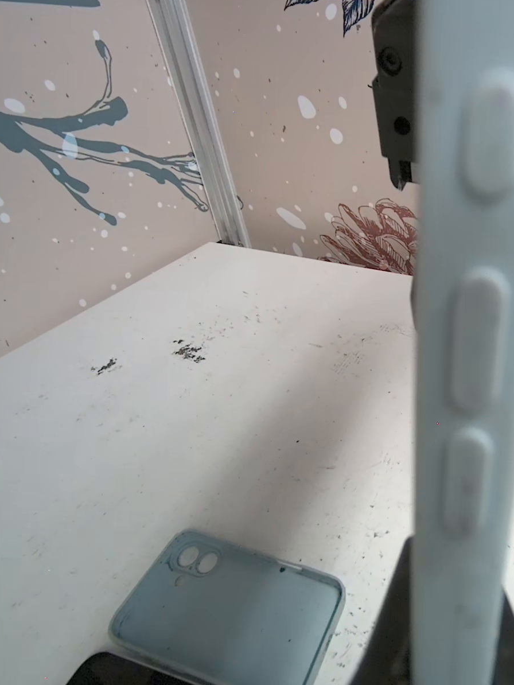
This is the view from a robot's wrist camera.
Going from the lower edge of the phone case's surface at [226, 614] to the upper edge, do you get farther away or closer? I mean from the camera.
farther away
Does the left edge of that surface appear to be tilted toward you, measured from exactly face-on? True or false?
false
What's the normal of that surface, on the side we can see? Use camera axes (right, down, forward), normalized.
x=-0.23, y=-0.81, z=-0.54
